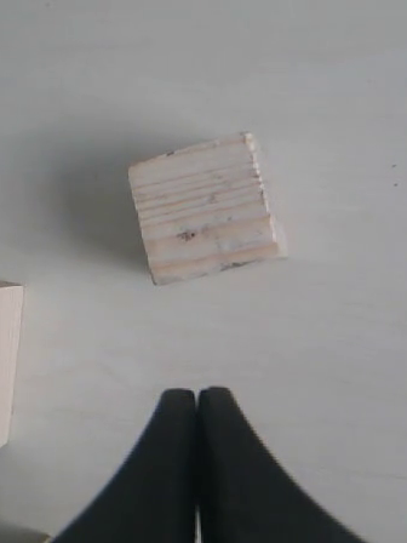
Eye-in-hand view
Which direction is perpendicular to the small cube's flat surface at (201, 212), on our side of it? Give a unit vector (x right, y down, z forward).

(-0.22, 0.04, -0.97)

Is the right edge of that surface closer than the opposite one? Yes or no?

Yes

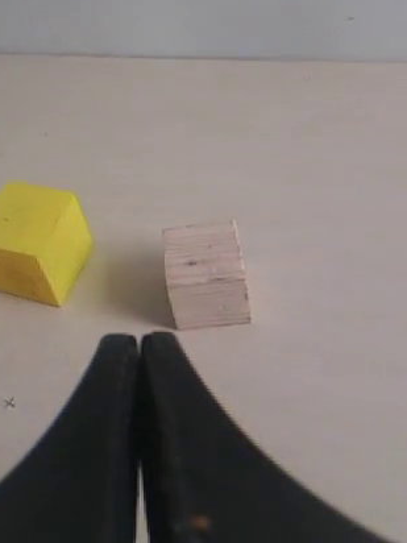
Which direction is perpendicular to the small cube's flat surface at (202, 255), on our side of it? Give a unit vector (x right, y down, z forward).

(-0.12, -0.58, -0.80)

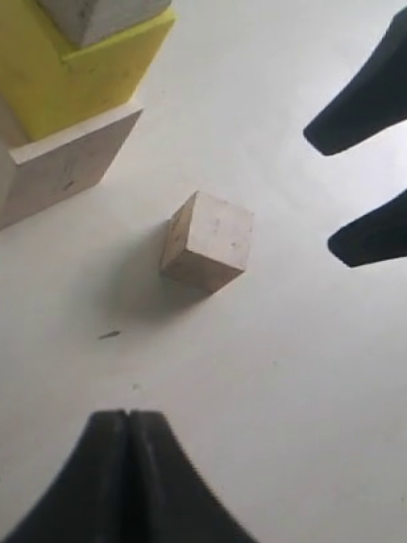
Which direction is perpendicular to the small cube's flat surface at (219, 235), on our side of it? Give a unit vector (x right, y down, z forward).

(0.42, -0.34, -0.84)

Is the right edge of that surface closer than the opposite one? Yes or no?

No

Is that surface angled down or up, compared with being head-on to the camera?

Up

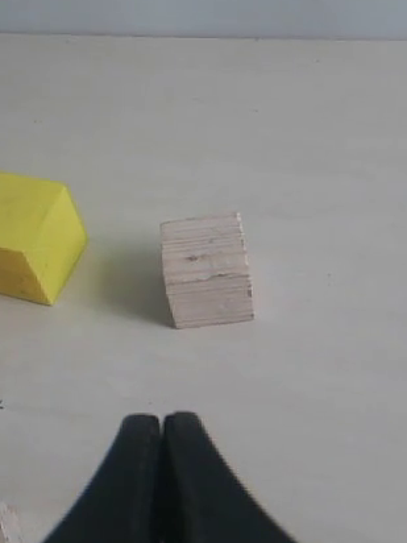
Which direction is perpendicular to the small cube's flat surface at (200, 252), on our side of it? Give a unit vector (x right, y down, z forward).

(-0.12, -0.59, -0.80)

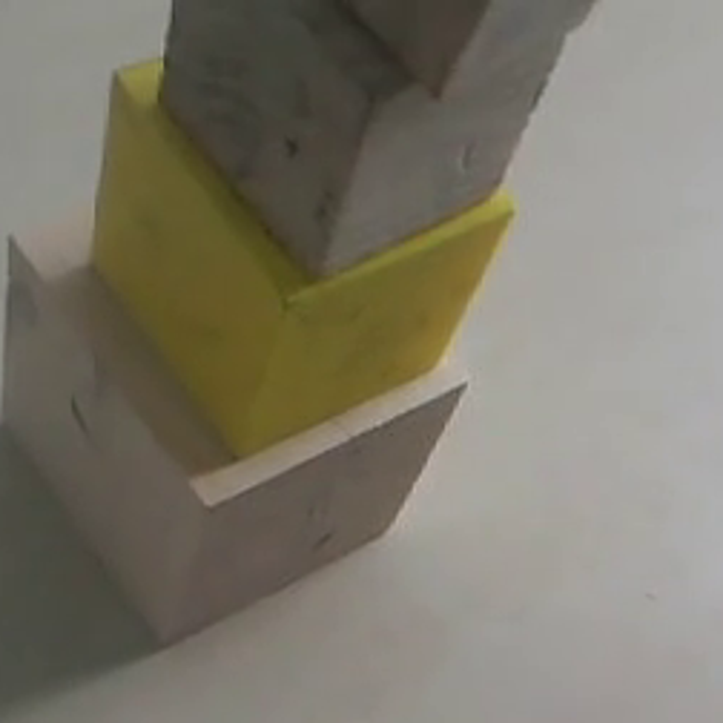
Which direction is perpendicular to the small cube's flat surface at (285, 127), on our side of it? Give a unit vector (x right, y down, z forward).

(-0.73, 0.42, -0.54)

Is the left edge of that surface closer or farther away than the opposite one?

Farther away

